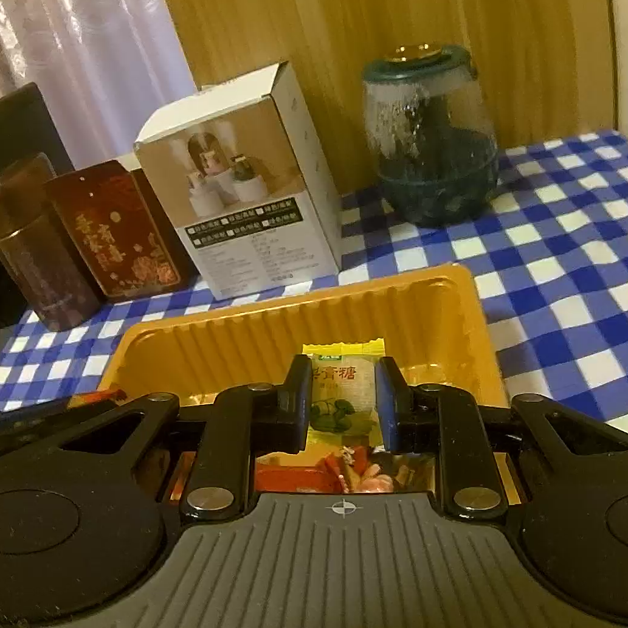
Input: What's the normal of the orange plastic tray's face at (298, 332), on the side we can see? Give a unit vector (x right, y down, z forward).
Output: x=-0.17, y=0.47, z=-0.86
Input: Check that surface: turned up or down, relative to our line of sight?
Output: Down
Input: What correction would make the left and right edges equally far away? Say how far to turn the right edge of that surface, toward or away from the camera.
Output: Turn it 13° away from the camera
